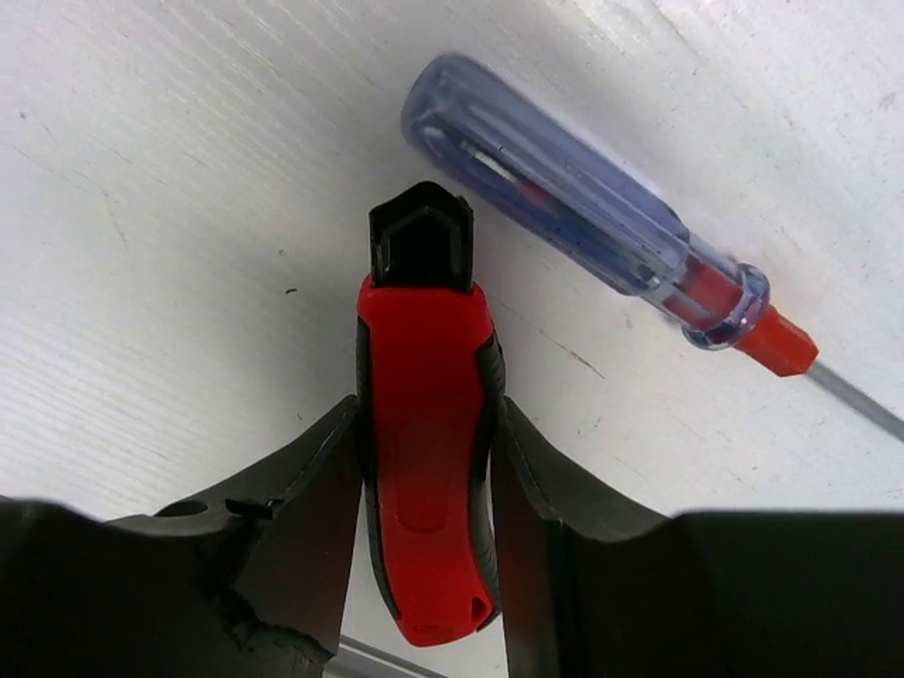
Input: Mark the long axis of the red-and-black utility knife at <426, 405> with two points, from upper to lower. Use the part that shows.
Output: <422, 182> and <431, 646>
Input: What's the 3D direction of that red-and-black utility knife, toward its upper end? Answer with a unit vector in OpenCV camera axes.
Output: [0.01, -0.89, -0.47]
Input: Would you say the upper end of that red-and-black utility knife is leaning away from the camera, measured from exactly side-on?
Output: no
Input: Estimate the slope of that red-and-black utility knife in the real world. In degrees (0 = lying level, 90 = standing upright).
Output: 6 degrees
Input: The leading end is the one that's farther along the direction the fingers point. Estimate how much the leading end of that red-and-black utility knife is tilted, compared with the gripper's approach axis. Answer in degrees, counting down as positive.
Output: -68
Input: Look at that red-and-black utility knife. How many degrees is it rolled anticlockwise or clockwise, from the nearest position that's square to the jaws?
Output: 0 degrees
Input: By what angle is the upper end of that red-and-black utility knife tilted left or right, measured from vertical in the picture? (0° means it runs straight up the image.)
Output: 1 degree left
